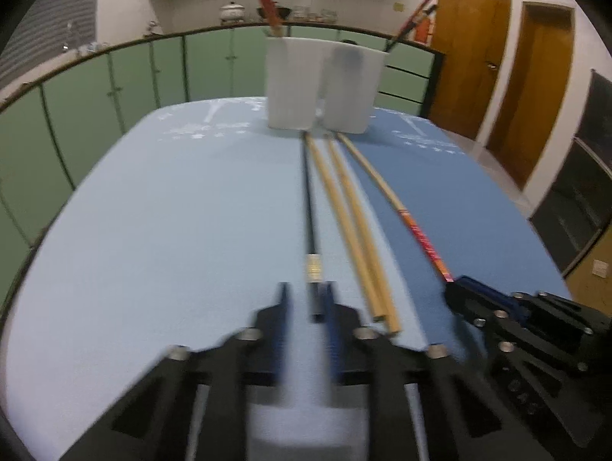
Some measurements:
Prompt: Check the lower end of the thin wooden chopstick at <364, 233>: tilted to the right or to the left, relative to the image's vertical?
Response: To the right

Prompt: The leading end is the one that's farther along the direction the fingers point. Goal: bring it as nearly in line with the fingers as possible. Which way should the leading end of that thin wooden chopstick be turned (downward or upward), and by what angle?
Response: Turn it downward by 31 degrees

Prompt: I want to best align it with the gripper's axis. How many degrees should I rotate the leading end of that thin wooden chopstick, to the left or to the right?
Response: Turn it to the right by 6 degrees

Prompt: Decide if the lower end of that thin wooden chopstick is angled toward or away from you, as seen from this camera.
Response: Toward me

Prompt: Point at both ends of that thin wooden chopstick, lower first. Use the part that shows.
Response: <395, 333> and <327, 135>

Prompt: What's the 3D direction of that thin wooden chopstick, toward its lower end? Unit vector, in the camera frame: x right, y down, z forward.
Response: [0.09, 0.72, -0.68]

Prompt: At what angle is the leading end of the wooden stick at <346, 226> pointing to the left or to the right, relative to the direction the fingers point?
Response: To the left by 11 degrees

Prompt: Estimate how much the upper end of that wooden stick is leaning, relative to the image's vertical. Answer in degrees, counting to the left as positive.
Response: 21

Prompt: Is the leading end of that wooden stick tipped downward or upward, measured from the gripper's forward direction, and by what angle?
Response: Upward by 31 degrees

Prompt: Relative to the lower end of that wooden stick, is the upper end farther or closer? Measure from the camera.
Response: Farther

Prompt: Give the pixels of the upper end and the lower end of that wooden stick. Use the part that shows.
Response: <307, 134> and <379, 320>

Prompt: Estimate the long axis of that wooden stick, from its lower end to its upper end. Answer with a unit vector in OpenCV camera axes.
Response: [-0.16, -0.72, 0.67]

